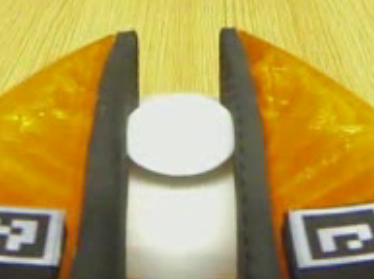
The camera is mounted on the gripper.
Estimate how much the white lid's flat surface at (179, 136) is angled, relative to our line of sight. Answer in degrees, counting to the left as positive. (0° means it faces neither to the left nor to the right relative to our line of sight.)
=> 4
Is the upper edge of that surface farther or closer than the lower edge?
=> farther
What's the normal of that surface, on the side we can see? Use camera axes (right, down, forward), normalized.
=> (-0.04, -0.62, -0.78)
